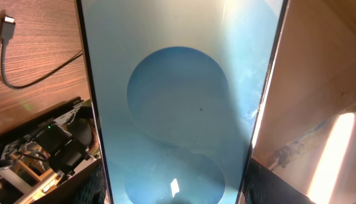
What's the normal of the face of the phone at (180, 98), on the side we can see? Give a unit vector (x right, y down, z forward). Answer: [0.00, 0.38, -0.92]
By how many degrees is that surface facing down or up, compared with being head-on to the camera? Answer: Down by 21°.
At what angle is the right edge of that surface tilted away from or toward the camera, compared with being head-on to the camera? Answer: Away by 1°.
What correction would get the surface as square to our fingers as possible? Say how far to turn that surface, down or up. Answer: Turn it down by 4°.
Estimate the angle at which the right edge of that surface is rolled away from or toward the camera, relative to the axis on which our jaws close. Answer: Toward by 1°.
